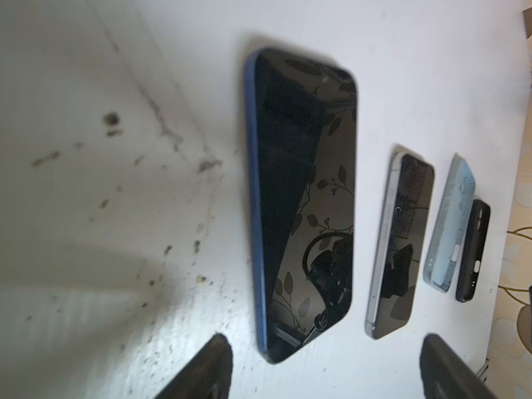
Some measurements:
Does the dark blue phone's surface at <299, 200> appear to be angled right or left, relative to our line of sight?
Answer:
right
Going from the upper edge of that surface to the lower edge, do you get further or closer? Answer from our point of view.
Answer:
further
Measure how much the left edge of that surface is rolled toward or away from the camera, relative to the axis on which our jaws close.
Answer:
toward by 44 degrees
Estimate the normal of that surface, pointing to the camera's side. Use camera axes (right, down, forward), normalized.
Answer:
[0.53, 0.14, -0.84]
